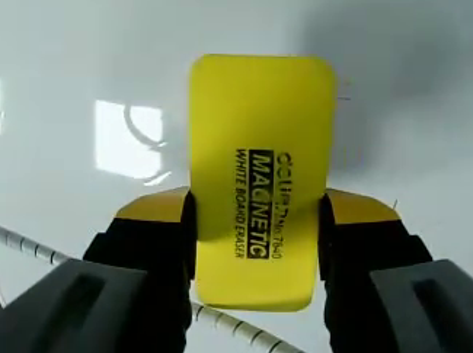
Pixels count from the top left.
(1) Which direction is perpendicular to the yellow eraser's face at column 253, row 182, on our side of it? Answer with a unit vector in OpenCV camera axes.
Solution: [-0.13, 0.35, -0.93]
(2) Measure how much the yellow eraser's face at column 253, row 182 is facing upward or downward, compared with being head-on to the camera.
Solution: 22 degrees down
